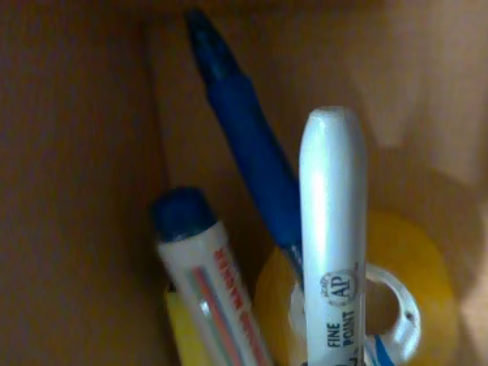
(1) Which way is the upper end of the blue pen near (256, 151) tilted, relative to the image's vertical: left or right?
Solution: left
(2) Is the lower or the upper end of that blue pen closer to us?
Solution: the lower end
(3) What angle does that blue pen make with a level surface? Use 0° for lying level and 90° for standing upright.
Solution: 9°
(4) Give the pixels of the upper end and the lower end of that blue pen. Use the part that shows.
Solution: (195, 8) and (308, 275)
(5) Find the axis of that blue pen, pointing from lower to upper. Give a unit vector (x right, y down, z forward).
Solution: x=-0.37, y=-0.92, z=0.14
